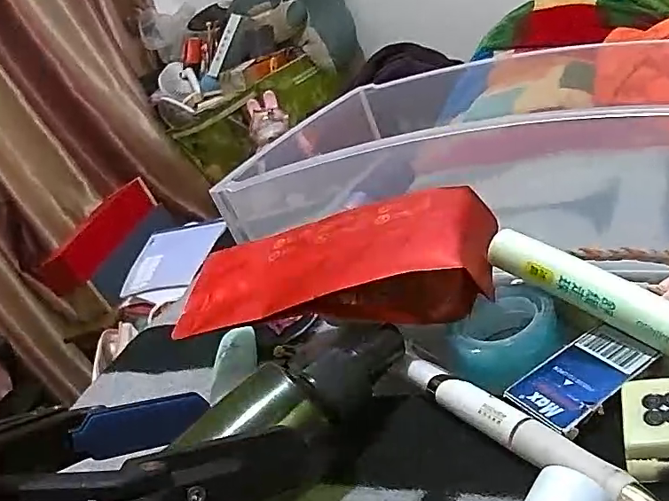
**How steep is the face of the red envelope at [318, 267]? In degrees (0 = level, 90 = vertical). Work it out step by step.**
Normal (right, down, forward): (-0.46, -0.70, -0.55)
Up: (-0.39, -0.83, -0.39)
Result: 13°

